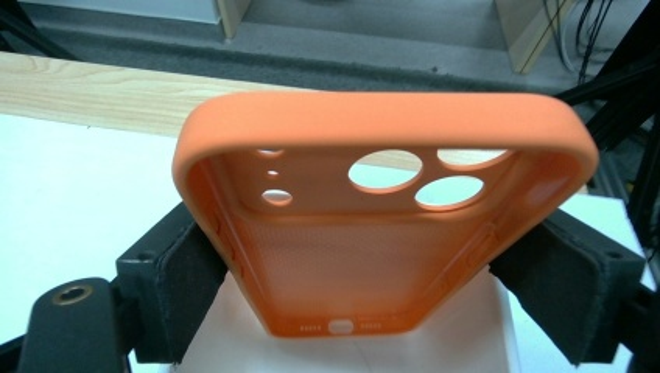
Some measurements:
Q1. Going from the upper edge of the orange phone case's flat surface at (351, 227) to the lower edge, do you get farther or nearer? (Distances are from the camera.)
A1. Farther

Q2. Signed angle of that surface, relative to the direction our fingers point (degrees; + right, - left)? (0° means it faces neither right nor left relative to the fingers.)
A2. 2

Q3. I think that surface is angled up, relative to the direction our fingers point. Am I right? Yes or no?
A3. No

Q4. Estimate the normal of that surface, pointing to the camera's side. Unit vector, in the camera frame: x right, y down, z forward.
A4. x=0.03, y=0.80, z=-0.60

